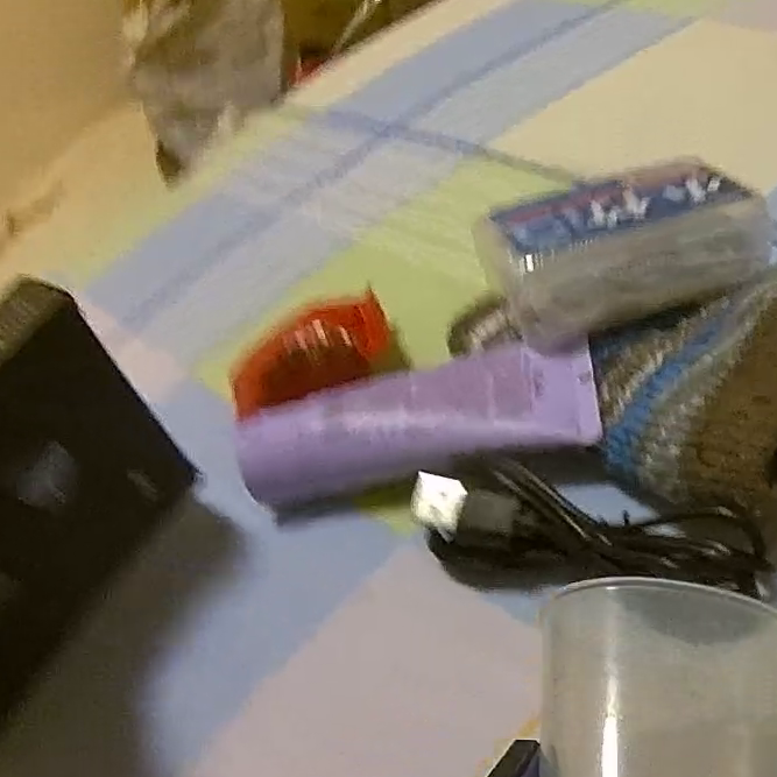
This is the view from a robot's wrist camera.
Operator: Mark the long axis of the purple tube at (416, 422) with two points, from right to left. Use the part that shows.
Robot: (595, 382) and (240, 467)
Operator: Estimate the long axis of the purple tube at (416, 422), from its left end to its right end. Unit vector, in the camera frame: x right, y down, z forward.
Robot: [0.95, -0.22, -0.21]
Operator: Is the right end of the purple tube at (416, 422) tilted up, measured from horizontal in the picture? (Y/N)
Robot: Y
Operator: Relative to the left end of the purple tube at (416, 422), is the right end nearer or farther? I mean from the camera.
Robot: nearer
